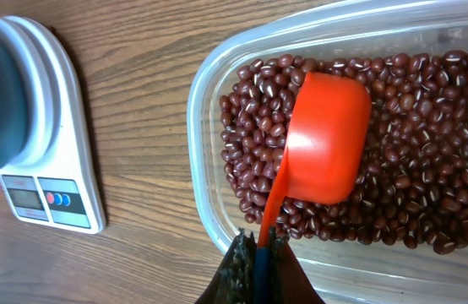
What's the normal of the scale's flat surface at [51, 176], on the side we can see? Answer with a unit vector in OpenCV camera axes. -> [-0.48, 0.29, -0.83]
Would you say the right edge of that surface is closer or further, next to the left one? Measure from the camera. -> Closer.
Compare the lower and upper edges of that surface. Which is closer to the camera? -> The upper edge.
